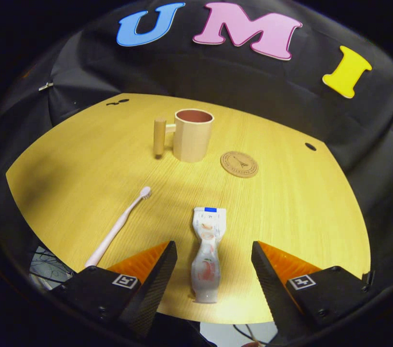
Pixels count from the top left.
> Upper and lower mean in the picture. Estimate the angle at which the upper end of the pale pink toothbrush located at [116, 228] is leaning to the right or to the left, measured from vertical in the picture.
right by 35 degrees
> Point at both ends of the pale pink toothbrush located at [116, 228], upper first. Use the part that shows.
[149, 186] and [89, 270]
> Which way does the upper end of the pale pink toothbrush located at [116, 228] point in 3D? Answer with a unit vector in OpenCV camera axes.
x=0.38, y=-0.64, z=0.67
